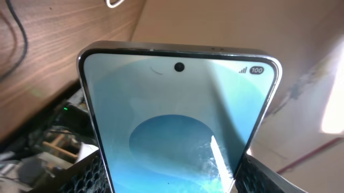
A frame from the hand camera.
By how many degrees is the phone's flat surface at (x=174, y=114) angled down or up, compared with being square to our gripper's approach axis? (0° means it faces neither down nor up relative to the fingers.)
2 degrees down.
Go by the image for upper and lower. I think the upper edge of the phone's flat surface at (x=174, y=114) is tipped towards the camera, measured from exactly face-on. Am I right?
Yes.
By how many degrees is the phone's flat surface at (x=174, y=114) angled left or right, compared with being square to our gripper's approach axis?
1 degree left.
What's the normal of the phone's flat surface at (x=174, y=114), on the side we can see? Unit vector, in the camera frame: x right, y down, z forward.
(-0.02, 0.47, -0.88)
